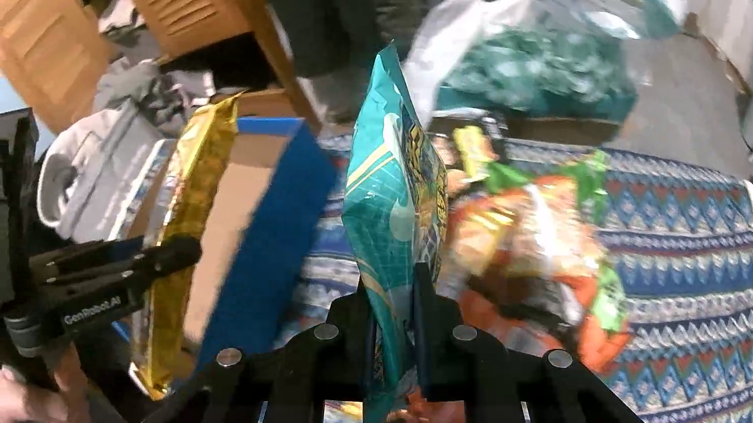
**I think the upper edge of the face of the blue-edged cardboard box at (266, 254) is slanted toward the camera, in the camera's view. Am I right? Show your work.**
Normal (right, down, forward): x=0.93, y=0.17, z=-0.33
Result: yes

